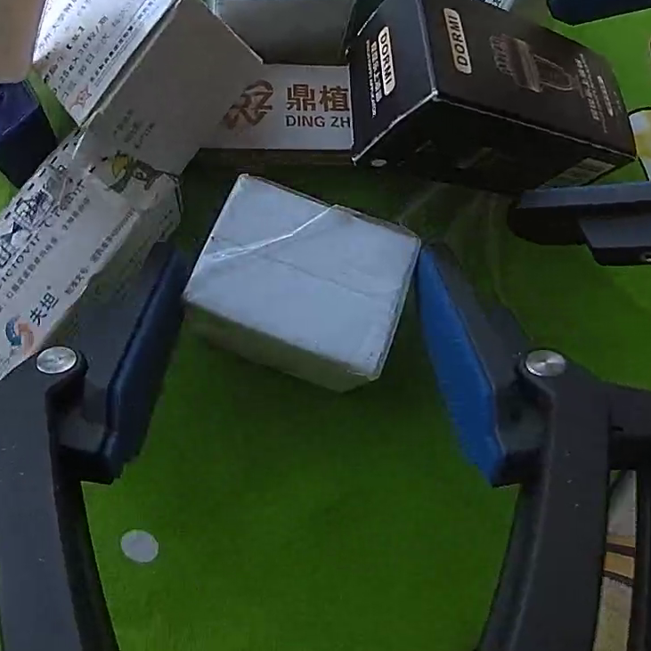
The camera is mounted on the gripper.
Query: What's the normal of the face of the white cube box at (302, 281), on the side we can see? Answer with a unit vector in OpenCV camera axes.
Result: [0.15, -0.19, -0.97]
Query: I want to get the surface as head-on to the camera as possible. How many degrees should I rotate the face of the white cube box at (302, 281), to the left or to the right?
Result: turn it 6 deg to the left
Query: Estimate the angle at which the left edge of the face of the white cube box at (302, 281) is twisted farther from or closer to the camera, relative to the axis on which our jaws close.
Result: 5 deg closer to the camera
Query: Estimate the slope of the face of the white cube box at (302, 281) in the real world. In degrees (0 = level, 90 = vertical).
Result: 1 deg
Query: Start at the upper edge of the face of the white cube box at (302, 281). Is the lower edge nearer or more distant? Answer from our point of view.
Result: nearer
